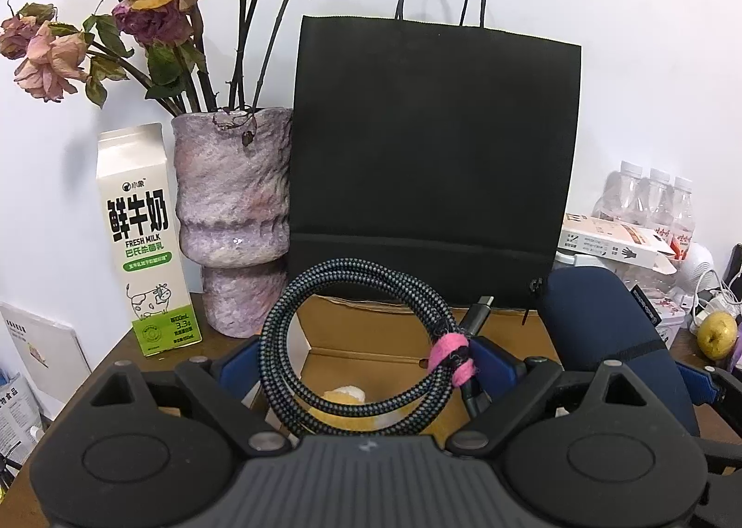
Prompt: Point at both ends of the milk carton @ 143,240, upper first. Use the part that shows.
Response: 127,127 and 175,349

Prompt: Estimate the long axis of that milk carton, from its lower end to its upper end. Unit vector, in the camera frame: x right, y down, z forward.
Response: [-0.01, -0.92, -0.40]

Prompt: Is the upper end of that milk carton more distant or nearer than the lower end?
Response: nearer

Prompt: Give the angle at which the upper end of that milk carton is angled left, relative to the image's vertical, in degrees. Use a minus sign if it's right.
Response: 12

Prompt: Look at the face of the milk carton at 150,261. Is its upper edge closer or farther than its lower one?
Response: closer

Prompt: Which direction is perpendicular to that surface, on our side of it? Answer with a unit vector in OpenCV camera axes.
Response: [0.60, 0.34, -0.73]

